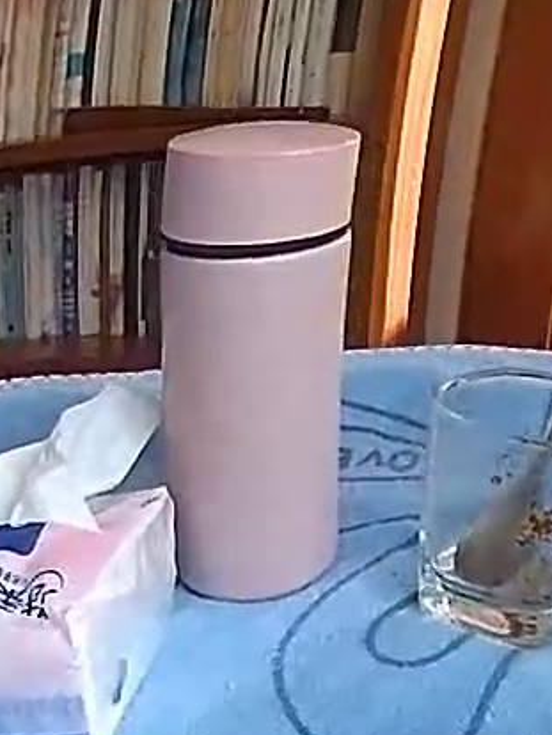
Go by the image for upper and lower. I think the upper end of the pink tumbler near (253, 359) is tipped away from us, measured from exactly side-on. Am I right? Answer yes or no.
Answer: No
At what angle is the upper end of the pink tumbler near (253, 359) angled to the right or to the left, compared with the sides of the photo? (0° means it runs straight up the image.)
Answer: 1 degree to the left
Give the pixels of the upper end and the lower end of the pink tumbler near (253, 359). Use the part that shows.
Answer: (258, 121) and (268, 597)
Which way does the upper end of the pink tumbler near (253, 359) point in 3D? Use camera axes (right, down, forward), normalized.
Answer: (-0.06, -0.93, -0.37)
